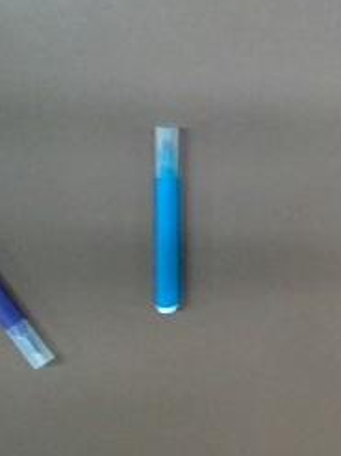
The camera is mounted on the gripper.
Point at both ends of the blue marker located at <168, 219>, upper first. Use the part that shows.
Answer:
<168, 126> and <168, 312>
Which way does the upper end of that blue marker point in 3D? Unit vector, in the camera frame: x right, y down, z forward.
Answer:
(0.00, -0.98, -0.21)
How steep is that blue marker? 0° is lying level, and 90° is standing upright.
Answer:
2°
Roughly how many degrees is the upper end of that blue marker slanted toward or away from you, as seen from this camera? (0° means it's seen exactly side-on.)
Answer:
12° toward
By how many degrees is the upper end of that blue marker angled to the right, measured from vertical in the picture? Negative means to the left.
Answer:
0
